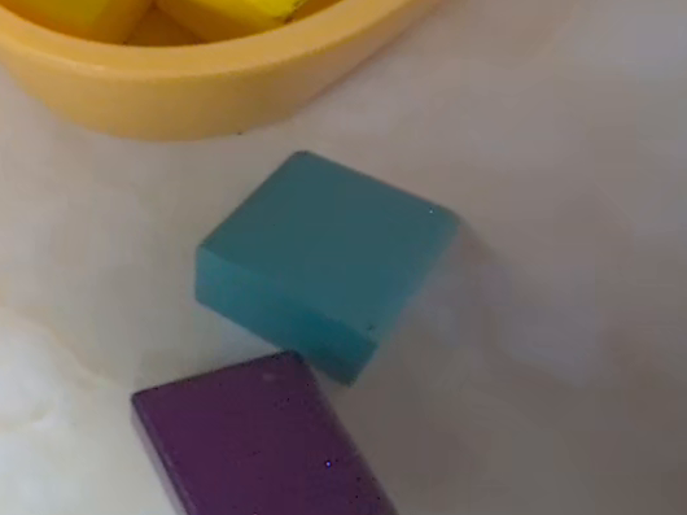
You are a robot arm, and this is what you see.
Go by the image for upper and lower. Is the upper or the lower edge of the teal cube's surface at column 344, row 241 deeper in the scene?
upper

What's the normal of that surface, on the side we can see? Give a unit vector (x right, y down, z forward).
(0.43, -0.76, -0.48)

